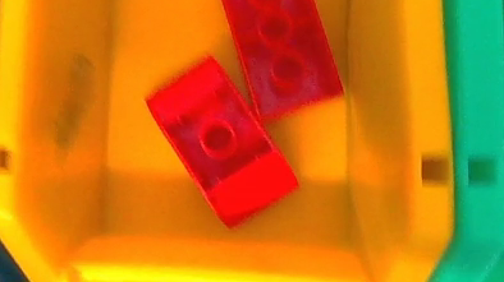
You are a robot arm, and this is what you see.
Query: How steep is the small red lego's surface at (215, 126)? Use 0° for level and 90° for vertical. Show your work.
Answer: Normal (right, down, forward): (-0.07, -0.07, -0.99)
Up: (-0.02, -0.02, -1.00)
Result: 4°.
